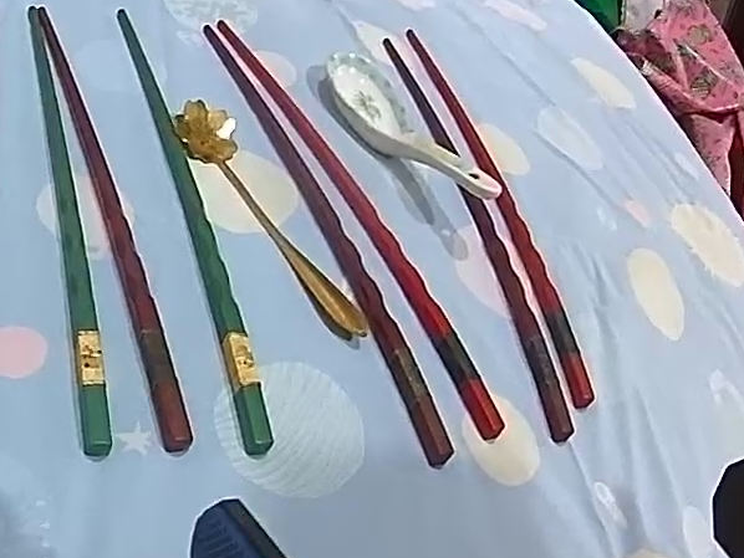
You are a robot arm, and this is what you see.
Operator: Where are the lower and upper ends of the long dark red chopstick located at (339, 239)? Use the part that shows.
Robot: (443, 464) and (206, 28)
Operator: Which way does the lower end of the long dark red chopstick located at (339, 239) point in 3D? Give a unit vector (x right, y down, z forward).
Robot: (0.42, 0.74, -0.53)
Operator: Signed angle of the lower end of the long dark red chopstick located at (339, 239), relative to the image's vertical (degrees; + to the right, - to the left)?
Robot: 29
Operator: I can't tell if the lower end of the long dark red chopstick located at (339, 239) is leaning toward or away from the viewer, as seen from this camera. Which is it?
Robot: toward
